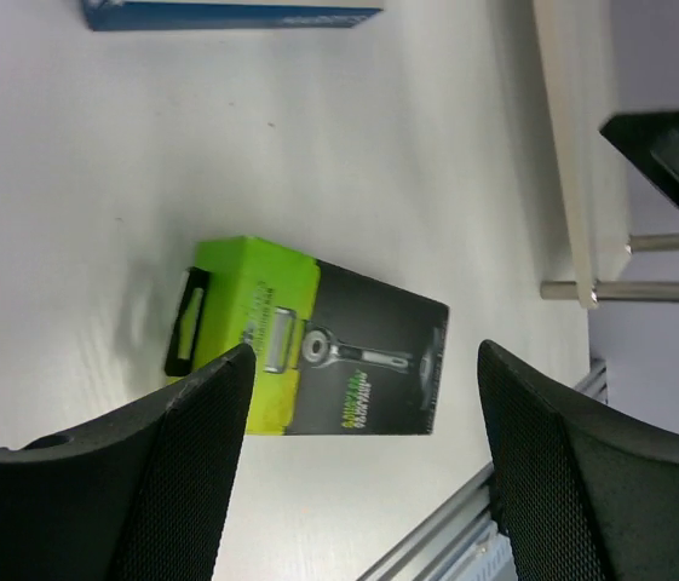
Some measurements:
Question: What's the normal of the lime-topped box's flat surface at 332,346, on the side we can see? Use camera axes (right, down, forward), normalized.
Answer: [0.68, 0.01, -0.73]

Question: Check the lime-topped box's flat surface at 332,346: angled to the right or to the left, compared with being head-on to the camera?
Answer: to the right

